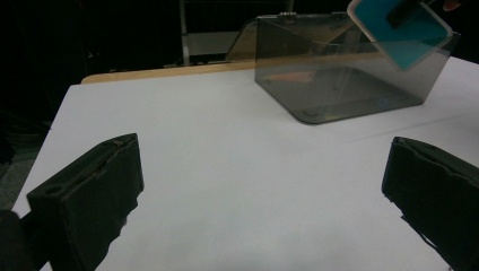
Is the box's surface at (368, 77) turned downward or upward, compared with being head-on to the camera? Down
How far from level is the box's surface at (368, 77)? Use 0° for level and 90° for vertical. 89°
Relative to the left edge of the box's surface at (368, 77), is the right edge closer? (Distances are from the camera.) No
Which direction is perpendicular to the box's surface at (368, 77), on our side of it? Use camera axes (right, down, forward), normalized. [0.35, 0.56, -0.75]
